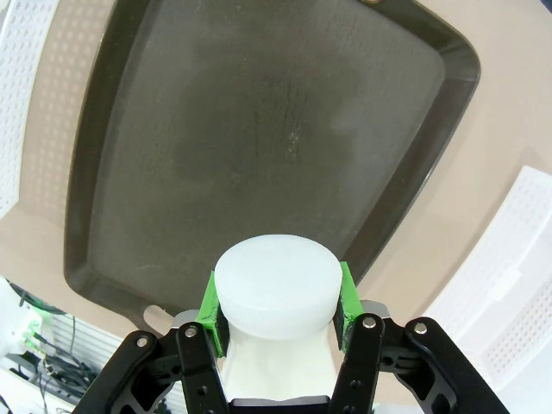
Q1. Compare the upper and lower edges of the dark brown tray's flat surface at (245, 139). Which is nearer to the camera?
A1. Upper.

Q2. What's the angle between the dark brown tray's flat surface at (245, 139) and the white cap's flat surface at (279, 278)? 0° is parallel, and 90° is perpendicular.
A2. 81 degrees.

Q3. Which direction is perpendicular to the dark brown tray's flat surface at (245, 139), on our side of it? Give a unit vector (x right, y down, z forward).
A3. (0.01, 0.42, -0.91)

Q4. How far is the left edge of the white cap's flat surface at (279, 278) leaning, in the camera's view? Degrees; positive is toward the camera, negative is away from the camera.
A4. 2

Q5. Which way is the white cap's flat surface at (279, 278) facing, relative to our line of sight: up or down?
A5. Up.

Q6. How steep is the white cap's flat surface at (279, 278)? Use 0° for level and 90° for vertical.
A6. 81 degrees.

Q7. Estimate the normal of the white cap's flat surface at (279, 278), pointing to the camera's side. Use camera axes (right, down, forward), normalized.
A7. (0.01, -0.83, -0.56)

